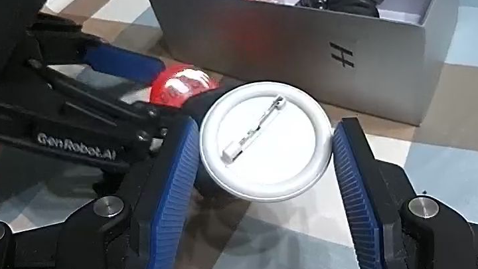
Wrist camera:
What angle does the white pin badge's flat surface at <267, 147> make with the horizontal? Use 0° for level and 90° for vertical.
23 degrees
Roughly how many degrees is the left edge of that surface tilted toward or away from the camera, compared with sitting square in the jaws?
1 degree toward the camera
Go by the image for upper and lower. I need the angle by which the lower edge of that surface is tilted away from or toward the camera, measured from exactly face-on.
19 degrees toward the camera
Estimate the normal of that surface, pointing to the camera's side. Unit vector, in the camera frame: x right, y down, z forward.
x=-0.04, y=-0.36, z=-0.93
